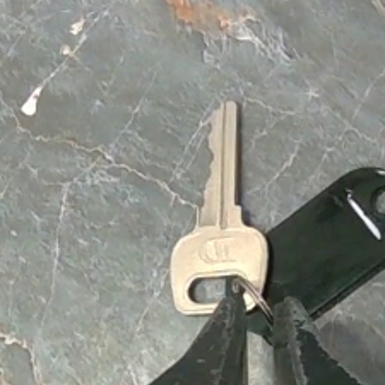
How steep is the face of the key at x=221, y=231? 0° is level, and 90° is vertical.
5 deg
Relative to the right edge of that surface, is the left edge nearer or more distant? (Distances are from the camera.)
more distant
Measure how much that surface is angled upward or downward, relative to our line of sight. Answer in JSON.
{"direction": "up", "degrees": 18}
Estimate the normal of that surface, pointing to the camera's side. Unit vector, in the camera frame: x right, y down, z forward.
x=-0.39, y=-0.34, z=-0.85
